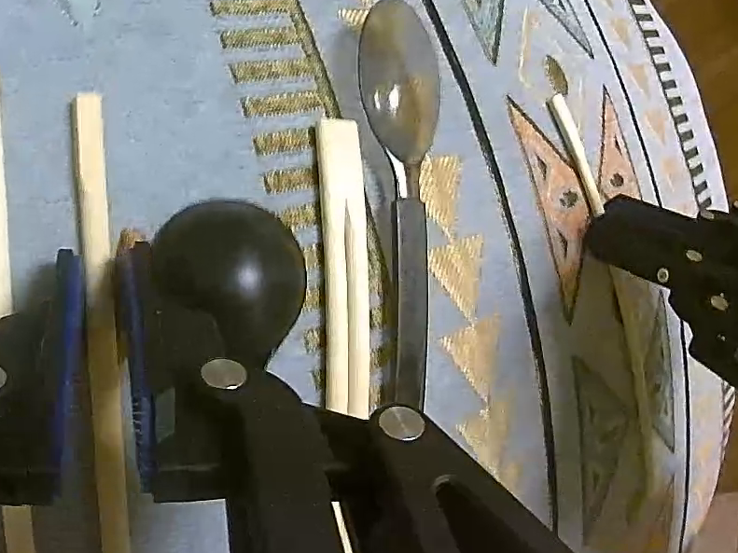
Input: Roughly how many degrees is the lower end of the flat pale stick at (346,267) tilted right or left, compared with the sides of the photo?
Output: right by 2 degrees
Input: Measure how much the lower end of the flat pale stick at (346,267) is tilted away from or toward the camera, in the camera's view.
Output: toward by 7 degrees
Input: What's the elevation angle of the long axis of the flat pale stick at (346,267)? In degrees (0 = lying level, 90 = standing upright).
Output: 0 degrees
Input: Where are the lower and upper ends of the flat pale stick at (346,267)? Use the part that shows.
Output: (345,418) and (335,115)
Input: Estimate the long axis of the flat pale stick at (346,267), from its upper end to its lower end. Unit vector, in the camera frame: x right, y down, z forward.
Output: [0.06, 0.99, -0.09]
